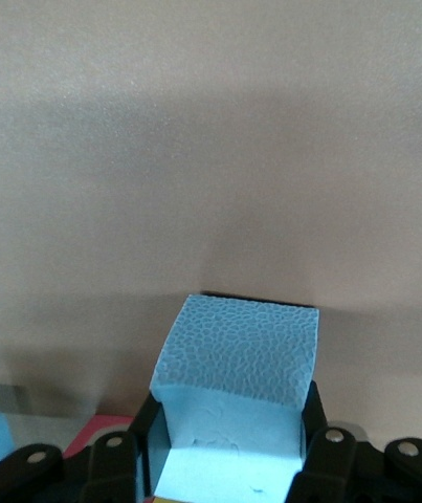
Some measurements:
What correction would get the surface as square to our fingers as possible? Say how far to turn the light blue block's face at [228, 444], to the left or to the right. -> turn it 10 degrees right
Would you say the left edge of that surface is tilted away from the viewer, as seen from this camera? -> yes
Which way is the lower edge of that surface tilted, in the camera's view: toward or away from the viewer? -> away
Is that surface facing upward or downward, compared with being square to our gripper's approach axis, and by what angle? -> 17 degrees down
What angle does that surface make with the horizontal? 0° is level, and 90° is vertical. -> 3 degrees
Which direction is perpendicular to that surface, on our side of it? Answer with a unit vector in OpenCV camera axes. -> (-0.27, 0.40, -0.88)
